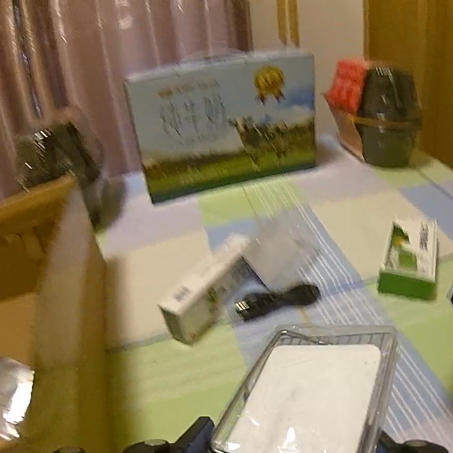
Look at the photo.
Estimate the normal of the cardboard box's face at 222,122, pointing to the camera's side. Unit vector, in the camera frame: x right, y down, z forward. (0.23, 0.47, -0.85)
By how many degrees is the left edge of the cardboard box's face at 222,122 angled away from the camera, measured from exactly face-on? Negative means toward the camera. -12
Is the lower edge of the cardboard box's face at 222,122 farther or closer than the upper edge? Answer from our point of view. Farther
